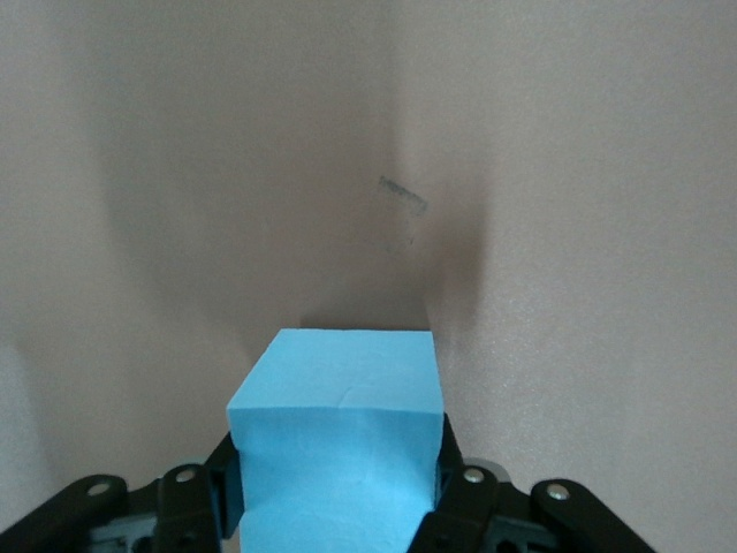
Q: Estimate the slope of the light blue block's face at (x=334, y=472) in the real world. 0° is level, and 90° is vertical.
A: 5 deg
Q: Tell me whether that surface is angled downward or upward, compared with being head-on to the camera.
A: downward
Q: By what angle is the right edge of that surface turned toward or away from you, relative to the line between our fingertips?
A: toward me by 3 deg
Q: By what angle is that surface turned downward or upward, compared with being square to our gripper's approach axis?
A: downward by 8 deg
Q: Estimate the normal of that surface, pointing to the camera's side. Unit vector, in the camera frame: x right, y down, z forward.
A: x=-0.05, y=0.21, z=-0.98
